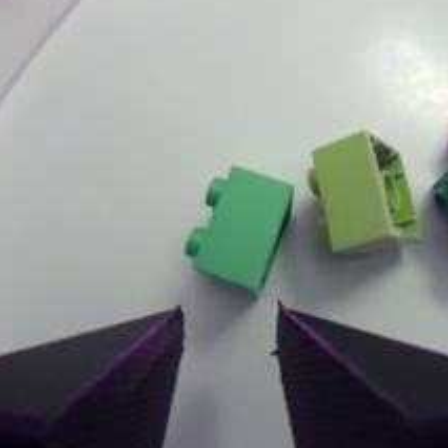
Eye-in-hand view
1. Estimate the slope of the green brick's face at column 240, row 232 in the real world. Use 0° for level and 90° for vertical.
1°
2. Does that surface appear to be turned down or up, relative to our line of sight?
up
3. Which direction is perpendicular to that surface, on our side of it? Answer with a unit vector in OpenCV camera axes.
x=-0.08, y=-0.23, z=-0.97
